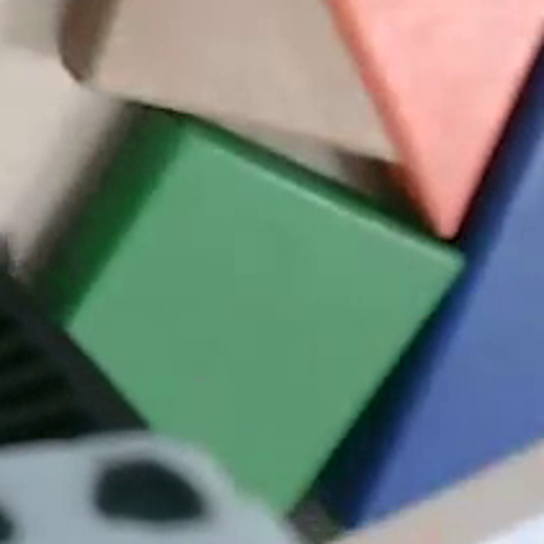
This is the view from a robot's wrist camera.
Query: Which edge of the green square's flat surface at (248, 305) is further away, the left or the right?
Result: The right edge.
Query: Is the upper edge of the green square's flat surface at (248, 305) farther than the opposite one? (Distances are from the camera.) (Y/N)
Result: N
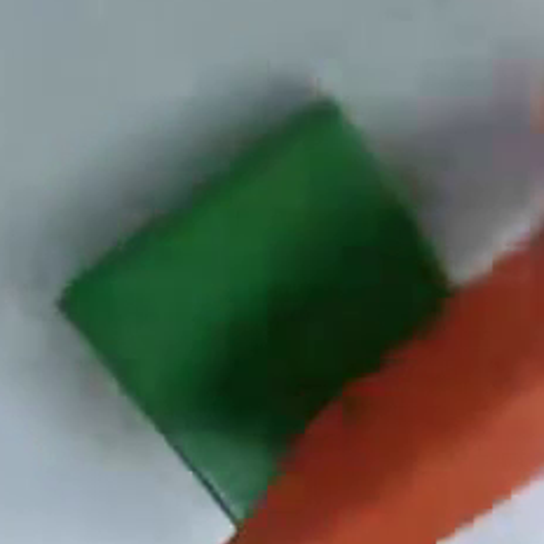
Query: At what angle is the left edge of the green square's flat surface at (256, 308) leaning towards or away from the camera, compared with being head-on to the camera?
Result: Away from the camera by 3 deg.
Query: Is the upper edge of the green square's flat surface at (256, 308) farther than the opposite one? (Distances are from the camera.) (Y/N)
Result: N
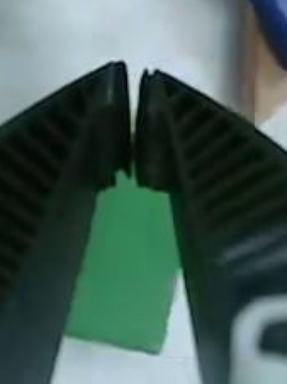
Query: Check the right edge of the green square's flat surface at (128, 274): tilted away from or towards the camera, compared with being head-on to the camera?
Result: Away from the camera.
